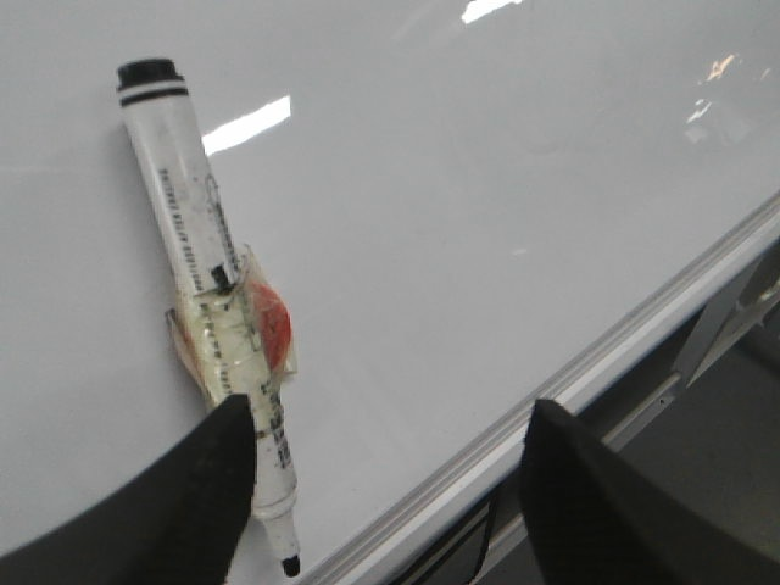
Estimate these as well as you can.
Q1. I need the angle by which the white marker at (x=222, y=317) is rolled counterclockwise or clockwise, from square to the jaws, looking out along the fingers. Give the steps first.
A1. Ends: upper (x=135, y=62); lower (x=306, y=569)
Axis, lower to upper (right, down, forward): (-0.25, -0.93, -0.25)
Fingers: (-0.01, -0.39, 0.92)
Result: 17° counterclockwise

